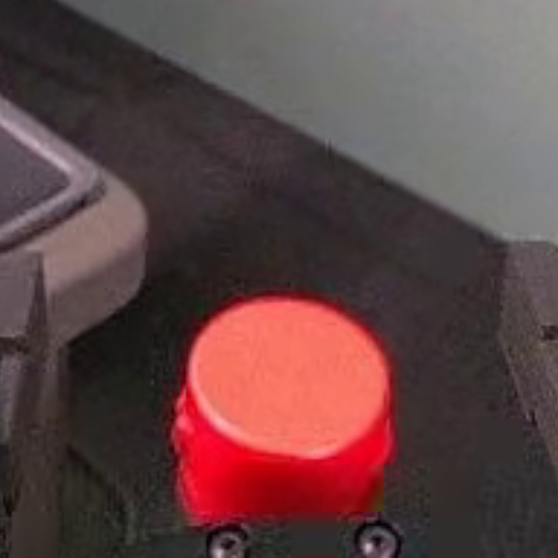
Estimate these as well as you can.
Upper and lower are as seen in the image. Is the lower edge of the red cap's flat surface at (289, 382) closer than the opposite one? Yes.
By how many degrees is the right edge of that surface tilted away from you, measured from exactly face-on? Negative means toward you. 7
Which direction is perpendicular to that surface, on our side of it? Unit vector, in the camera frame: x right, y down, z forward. [0.09, -0.68, -0.73]
